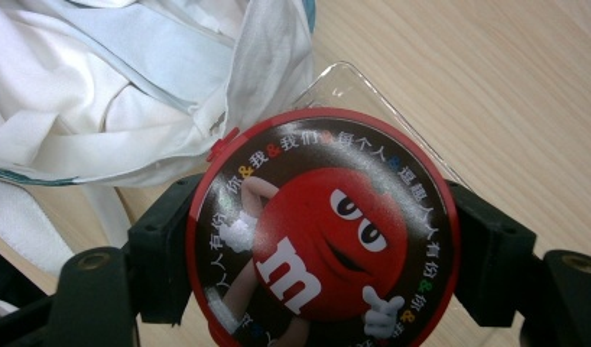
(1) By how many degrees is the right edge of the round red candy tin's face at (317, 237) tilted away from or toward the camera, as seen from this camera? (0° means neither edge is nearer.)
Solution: 6° away.
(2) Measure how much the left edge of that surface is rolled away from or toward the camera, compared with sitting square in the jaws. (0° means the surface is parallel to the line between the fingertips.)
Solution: 1° away.
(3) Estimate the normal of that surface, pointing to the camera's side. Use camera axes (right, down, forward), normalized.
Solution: [0.03, 0.05, -1.00]
